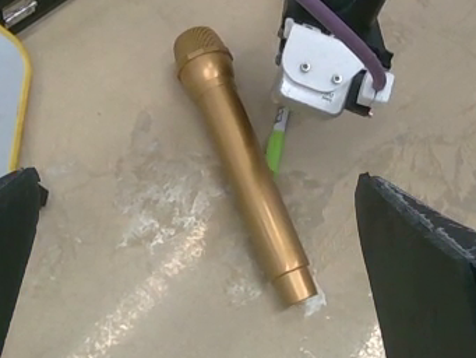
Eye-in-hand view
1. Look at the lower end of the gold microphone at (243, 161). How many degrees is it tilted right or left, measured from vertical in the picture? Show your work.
Ends: lower (303, 300); upper (187, 30)
Result: Right by 23°
